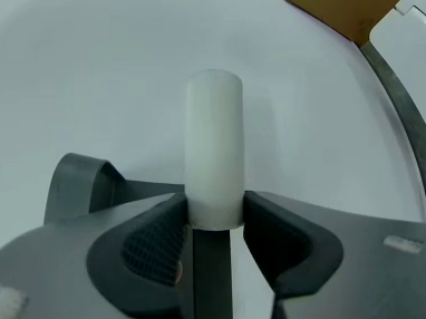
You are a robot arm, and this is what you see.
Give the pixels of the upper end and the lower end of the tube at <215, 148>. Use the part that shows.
<214, 70> and <216, 230>
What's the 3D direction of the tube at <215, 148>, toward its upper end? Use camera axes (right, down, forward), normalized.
(-0.01, -1.00, 0.02)
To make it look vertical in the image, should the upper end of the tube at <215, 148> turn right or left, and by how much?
0 degrees
